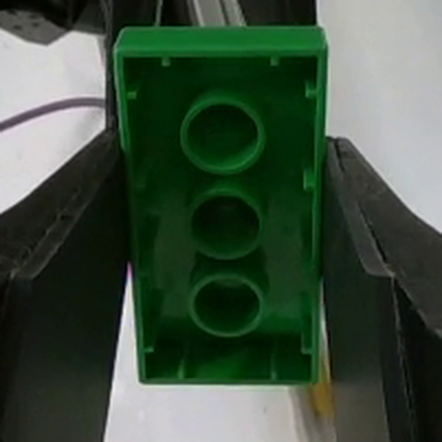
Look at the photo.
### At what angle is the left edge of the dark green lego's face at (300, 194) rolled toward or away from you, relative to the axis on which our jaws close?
away from me by 1°

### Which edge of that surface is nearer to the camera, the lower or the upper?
the upper edge

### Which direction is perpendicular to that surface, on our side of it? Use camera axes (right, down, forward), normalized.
(-0.06, 0.51, -0.86)

